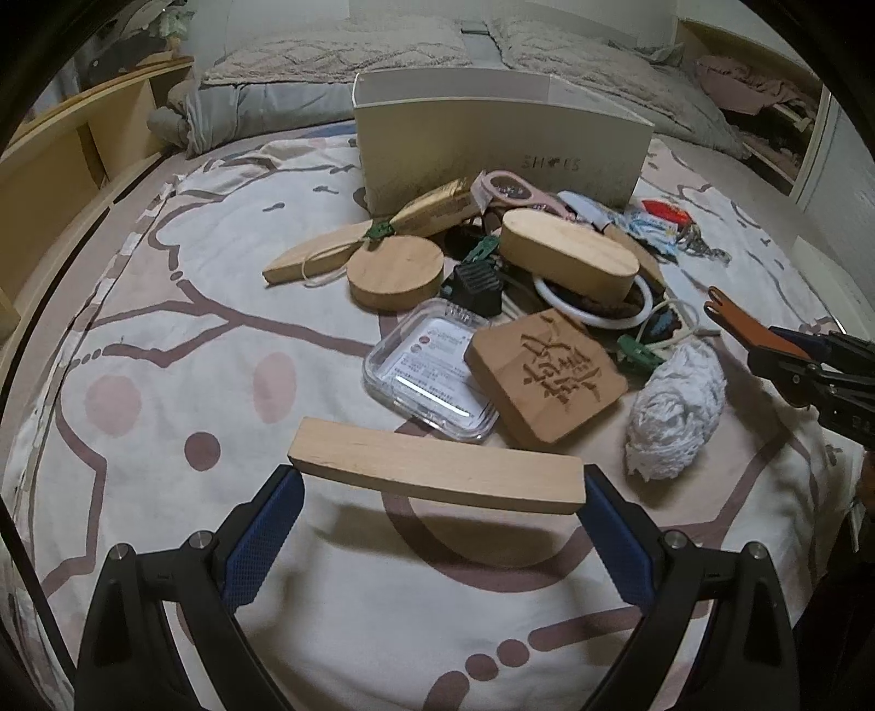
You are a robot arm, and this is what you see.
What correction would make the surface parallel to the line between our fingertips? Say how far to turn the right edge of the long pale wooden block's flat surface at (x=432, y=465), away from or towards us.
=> turn it away from us by 1 degree
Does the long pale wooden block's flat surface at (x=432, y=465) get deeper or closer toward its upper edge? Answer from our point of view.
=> deeper
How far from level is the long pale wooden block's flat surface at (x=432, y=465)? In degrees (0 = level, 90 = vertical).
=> 4 degrees
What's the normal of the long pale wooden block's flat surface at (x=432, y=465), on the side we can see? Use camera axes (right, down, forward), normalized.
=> x=0.01, y=-0.70, z=-0.72
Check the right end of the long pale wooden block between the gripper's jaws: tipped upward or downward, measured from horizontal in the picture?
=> downward
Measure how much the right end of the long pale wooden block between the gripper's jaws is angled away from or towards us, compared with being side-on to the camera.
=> towards us by 5 degrees
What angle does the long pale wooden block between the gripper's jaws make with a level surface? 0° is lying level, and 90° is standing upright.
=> 2 degrees
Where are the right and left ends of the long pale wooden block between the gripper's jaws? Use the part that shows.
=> (x=586, y=491) and (x=291, y=438)
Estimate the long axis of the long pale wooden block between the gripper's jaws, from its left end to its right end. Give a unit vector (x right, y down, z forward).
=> x=0.98, y=0.15, z=-0.13
